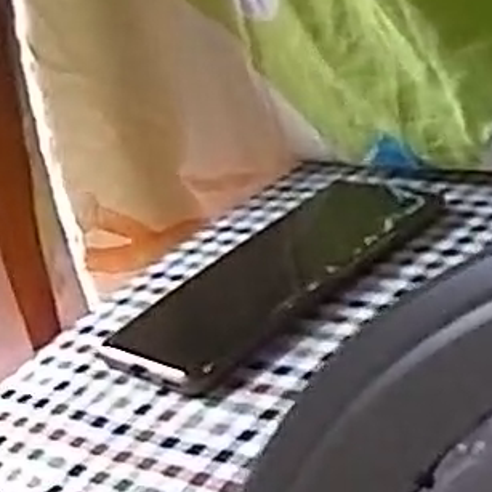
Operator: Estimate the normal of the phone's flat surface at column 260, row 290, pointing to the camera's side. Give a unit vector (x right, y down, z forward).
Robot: x=-0.26, y=-0.89, z=-0.37
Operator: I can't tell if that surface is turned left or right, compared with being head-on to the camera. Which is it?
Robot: Left.
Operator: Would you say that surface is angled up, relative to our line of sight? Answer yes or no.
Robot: Yes.
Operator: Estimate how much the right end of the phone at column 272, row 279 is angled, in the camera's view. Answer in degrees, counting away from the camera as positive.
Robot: 32
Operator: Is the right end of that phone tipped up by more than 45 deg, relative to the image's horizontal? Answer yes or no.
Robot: No.
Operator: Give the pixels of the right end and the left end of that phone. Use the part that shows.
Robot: column 430, row 179 and column 121, row 387
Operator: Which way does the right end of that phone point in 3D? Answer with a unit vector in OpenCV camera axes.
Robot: x=0.75, y=-0.43, z=0.50
